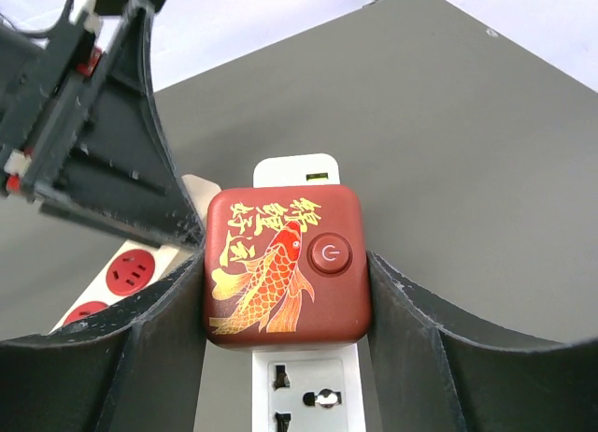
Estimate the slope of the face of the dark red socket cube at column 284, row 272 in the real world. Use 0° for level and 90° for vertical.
15 degrees

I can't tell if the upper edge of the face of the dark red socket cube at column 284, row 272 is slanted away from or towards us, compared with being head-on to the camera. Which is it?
away

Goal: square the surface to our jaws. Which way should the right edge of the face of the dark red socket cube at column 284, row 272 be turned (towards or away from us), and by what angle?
0 degrees

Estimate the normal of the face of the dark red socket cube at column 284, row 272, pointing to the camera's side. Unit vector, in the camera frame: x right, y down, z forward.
(0.02, -0.34, -0.94)

